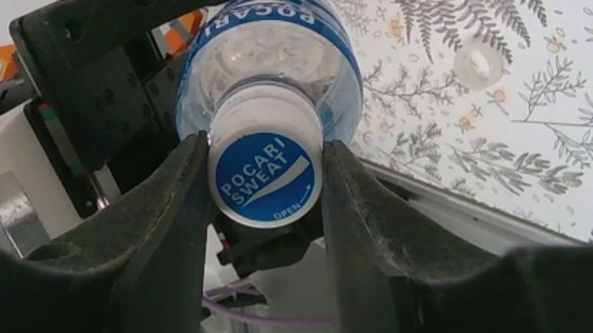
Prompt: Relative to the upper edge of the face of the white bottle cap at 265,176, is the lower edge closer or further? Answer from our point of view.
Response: Further

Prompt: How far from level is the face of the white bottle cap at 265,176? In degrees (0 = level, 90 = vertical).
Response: 58 degrees

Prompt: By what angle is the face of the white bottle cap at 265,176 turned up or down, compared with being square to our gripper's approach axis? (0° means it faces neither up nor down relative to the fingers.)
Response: 29 degrees up

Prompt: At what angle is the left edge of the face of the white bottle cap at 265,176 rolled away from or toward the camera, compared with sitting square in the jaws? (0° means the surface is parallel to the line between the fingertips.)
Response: 0 degrees

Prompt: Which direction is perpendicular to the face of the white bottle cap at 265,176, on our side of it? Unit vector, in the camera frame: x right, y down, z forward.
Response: x=0.03, y=0.50, z=-0.87

